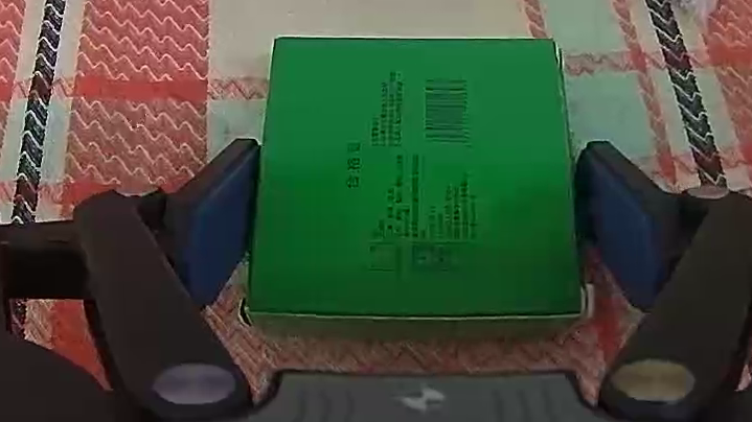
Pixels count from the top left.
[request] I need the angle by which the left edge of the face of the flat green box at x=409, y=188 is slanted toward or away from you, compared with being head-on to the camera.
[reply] Away by 2°.
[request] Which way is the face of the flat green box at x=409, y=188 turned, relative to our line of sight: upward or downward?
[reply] Up.
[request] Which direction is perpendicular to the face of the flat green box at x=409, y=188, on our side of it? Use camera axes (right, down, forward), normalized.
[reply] (-0.07, -0.37, -0.93)
